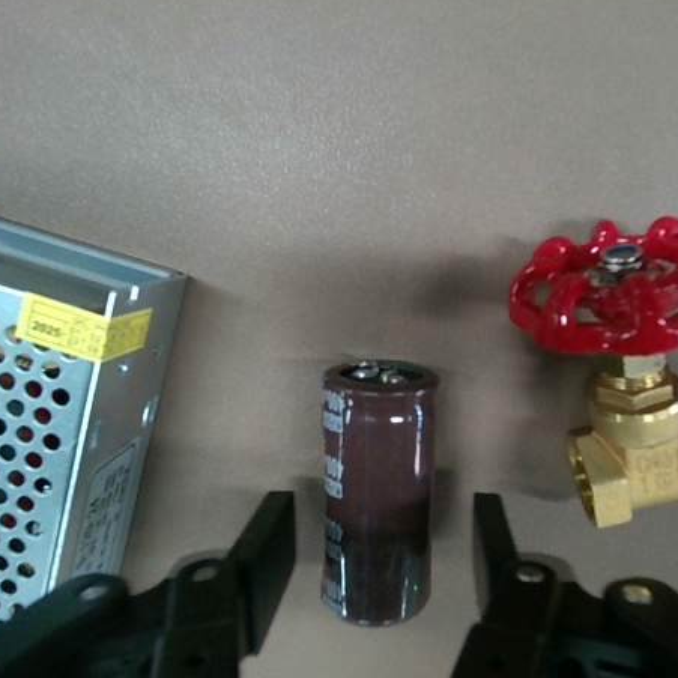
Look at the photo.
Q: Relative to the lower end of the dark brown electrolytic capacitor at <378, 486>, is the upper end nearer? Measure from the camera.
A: yep
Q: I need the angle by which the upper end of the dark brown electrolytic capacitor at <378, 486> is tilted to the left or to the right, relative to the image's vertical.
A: 2 degrees right
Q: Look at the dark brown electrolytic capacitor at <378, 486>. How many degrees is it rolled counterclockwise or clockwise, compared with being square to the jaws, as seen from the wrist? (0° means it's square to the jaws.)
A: 4 degrees CW
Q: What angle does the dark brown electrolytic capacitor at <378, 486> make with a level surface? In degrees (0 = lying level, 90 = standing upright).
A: 1 degree
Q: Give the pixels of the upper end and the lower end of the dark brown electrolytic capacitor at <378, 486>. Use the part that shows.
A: <382, 362> and <373, 624>
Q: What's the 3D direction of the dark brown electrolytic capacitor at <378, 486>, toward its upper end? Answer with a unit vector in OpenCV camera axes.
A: x=0.02, y=-0.98, z=-0.20
